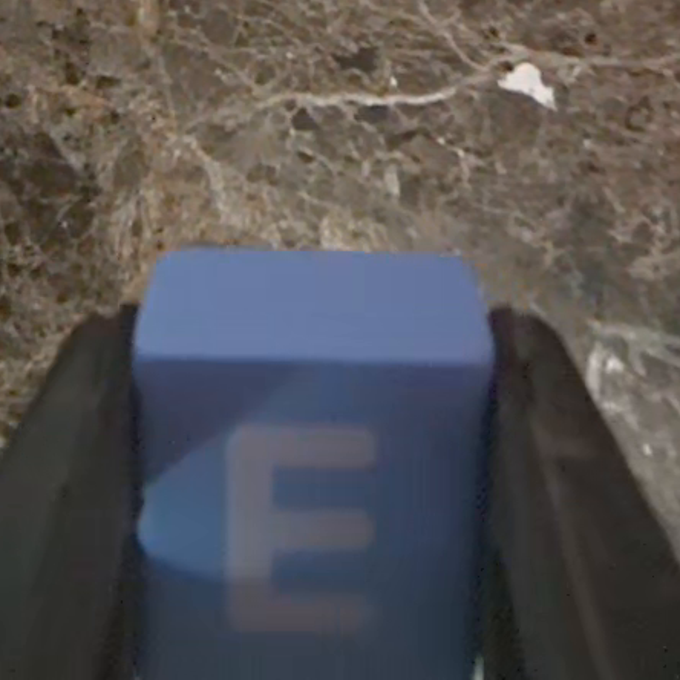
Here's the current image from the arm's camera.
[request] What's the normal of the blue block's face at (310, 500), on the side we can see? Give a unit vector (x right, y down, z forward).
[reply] x=0.01, y=0.54, z=-0.84
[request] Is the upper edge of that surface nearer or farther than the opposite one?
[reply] nearer
